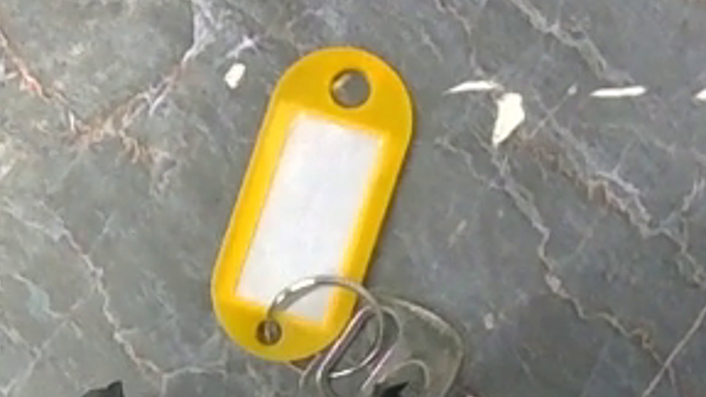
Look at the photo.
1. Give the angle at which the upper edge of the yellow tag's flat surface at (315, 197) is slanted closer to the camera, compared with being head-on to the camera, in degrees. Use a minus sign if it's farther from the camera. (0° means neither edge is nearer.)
-3
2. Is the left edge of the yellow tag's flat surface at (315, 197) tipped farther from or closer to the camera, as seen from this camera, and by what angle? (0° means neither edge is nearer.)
Closer to the camera by 1 degree.
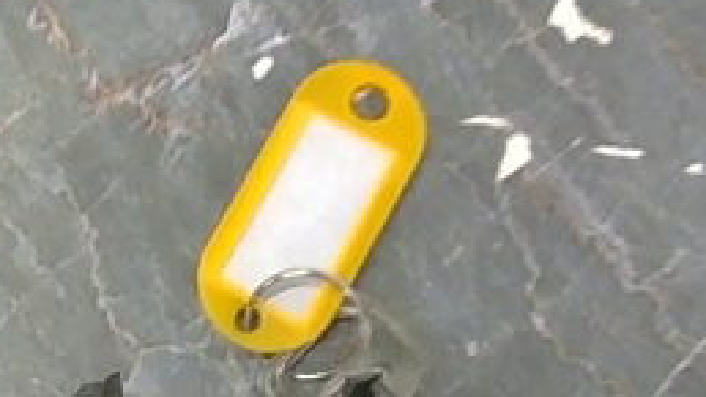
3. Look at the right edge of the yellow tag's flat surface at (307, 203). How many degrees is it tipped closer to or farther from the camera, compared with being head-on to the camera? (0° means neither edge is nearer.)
Farther from the camera by 9 degrees.
